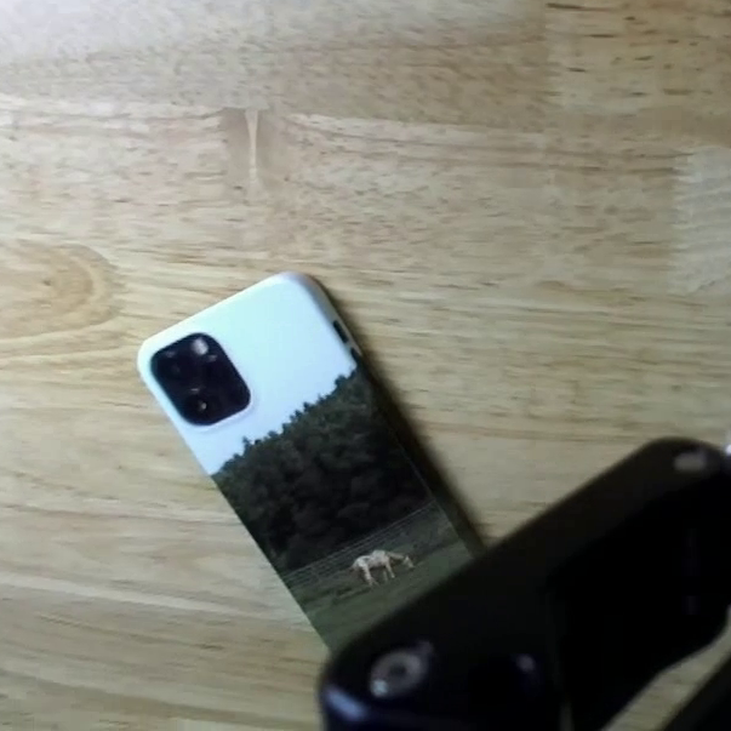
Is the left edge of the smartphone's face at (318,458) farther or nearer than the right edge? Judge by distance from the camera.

farther

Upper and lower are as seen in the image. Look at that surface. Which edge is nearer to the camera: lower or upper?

the upper edge

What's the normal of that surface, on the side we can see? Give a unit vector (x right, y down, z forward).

x=-0.39, y=0.35, z=-0.85

